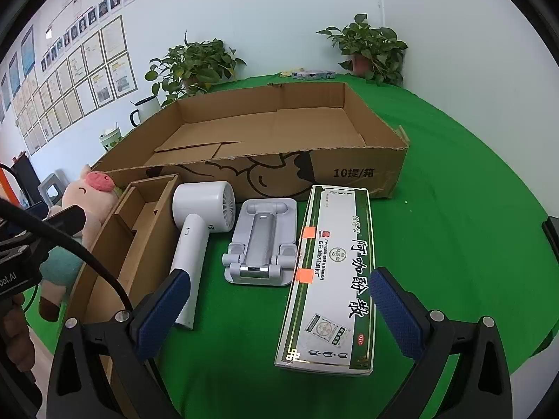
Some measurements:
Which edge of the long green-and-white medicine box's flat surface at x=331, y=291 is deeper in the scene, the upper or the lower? the upper edge
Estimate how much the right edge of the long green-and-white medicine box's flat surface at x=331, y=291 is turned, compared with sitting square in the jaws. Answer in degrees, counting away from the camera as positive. -5
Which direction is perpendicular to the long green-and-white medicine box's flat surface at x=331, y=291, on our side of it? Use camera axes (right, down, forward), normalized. (-0.07, -0.74, -0.67)
